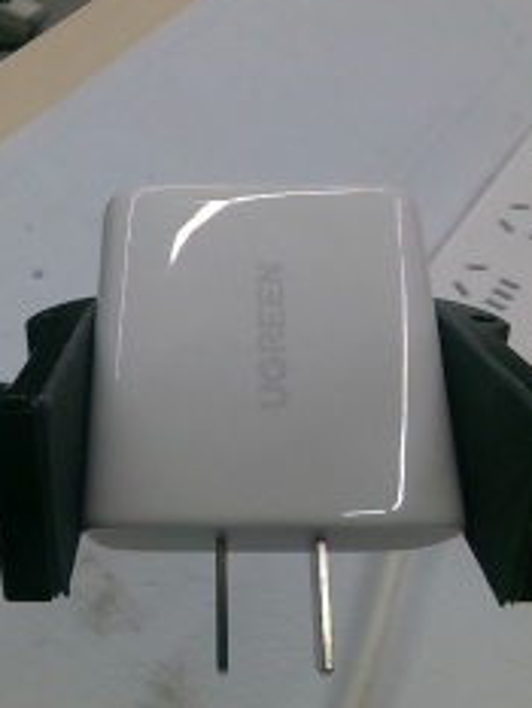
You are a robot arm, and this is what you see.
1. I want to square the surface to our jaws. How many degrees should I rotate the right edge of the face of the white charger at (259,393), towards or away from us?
turn it 3 degrees away from us
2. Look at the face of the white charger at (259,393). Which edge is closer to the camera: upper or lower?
lower
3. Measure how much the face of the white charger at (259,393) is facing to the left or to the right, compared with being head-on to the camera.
2 degrees right
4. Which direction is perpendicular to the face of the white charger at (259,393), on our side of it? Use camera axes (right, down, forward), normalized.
x=0.04, y=-0.33, z=-0.94
